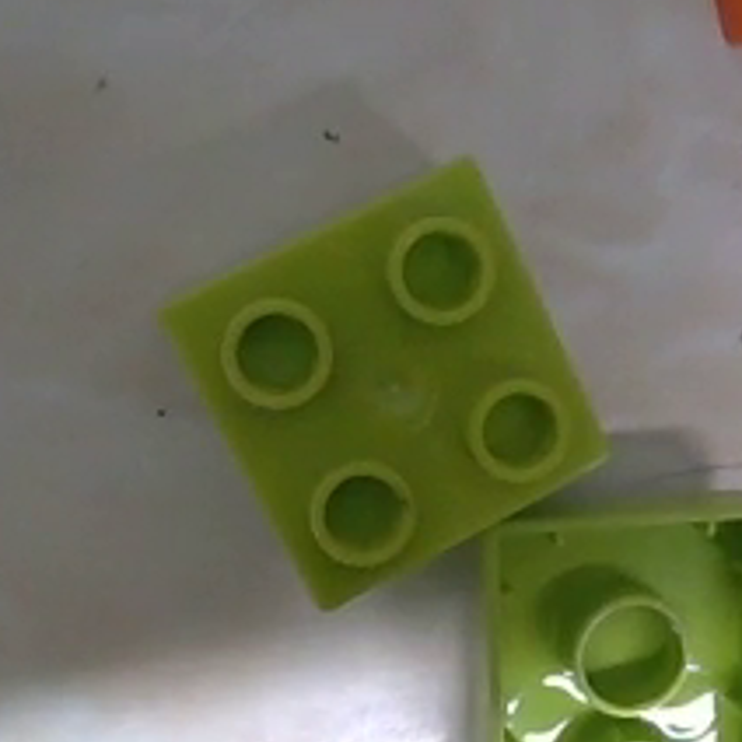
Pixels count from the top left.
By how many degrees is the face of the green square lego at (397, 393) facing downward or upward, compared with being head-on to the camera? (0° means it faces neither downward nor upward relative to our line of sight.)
down by 4°
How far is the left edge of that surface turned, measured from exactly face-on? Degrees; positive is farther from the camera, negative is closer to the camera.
-5
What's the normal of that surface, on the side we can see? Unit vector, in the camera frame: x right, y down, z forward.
(0.07, 0.06, -1.00)
